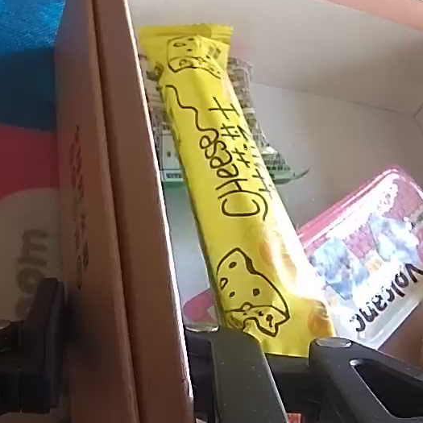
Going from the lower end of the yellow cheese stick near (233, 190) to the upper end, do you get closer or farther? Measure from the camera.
Farther.
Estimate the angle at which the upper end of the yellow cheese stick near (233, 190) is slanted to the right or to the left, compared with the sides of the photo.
19° to the left.
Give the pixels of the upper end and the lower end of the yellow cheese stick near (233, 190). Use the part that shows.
(170, 19) and (288, 362)
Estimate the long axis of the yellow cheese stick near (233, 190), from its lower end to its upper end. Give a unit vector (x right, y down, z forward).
x=-0.24, y=-0.78, z=0.58
